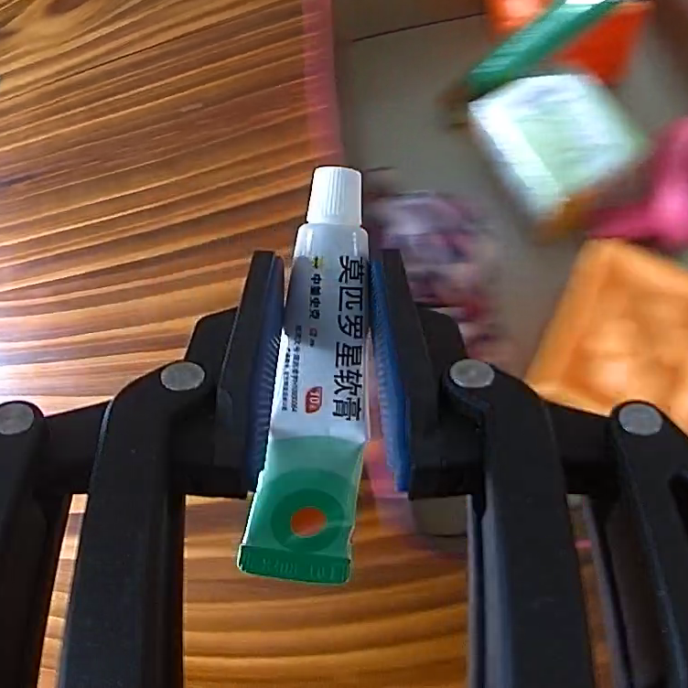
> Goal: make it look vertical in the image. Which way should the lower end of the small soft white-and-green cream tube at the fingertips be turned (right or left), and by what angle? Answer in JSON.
{"turn": "right", "degrees": 4}
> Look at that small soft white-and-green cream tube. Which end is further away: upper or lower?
Upper
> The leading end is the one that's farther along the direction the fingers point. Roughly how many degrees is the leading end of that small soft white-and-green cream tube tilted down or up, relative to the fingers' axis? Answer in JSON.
{"direction": "up", "degrees": 30}
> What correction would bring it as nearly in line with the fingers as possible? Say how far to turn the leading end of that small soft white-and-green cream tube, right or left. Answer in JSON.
{"turn": "left", "degrees": 4}
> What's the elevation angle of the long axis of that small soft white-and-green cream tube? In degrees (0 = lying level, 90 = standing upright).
12 degrees
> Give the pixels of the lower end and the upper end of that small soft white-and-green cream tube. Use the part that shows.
(308, 582) and (336, 167)
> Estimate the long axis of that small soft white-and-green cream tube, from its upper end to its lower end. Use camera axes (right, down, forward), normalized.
x=-0.04, y=0.92, z=-0.39
